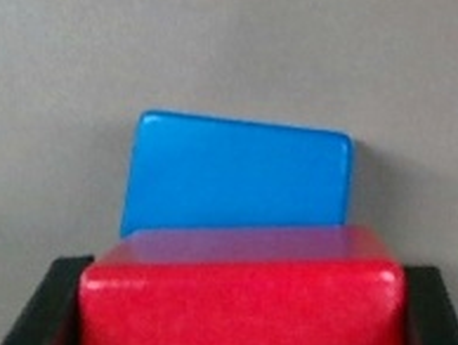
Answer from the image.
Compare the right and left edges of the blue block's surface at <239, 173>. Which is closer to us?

right

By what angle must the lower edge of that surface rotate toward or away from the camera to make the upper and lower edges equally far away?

turn it 6° away from the camera

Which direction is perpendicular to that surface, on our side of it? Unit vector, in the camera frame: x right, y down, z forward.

(-0.18, -0.10, -0.98)

